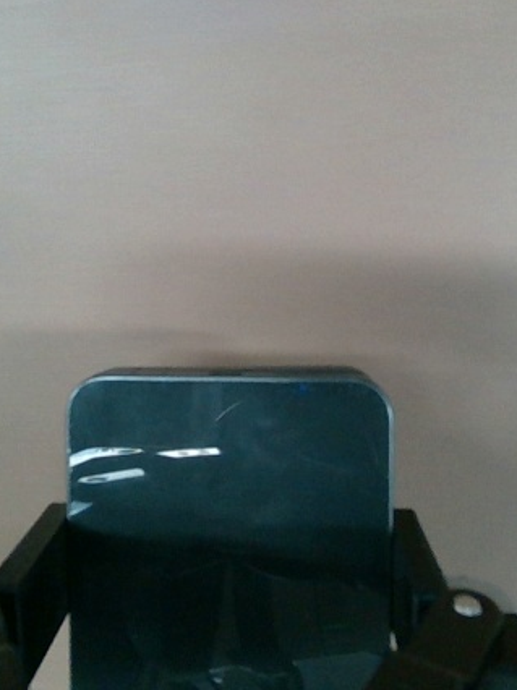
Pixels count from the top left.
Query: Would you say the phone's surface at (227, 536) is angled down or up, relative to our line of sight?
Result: down
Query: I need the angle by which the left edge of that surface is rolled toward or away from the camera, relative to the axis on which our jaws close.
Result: 1 degree away
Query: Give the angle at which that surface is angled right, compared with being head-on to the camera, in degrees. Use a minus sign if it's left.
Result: -5
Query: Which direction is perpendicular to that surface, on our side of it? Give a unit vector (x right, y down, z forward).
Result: [-0.04, 0.08, -1.00]
